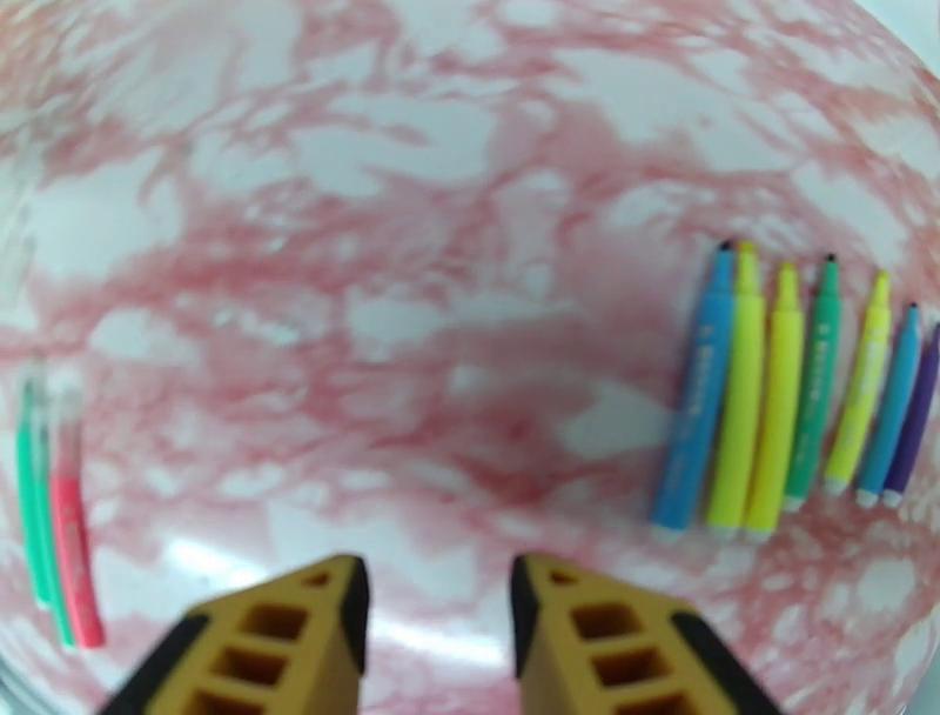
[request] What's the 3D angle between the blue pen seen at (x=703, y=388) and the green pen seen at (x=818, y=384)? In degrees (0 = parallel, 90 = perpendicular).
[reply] 4°
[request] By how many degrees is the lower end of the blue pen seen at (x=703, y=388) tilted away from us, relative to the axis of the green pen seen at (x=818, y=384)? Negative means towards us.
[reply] 4
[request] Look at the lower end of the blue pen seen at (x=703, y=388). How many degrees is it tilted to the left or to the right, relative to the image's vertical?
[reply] 12° to the left
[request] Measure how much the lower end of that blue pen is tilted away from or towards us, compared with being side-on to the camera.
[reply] 9° towards us
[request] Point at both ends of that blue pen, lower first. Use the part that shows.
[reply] (x=665, y=532) and (x=725, y=241)
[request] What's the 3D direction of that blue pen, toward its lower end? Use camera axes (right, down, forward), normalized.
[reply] (-0.26, 0.96, -0.09)
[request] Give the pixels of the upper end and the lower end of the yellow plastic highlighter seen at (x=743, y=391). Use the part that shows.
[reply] (x=749, y=242) and (x=718, y=537)
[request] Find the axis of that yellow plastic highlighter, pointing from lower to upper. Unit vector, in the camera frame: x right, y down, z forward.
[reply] (0.16, -0.98, 0.10)
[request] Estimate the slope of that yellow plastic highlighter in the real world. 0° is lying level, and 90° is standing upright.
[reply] 0°
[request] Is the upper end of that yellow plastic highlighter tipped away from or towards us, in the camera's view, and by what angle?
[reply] 7° away from us
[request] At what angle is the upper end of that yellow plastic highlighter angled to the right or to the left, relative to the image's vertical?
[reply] 6° to the right
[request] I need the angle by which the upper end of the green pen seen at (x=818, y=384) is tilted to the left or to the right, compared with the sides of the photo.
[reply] 8° to the right
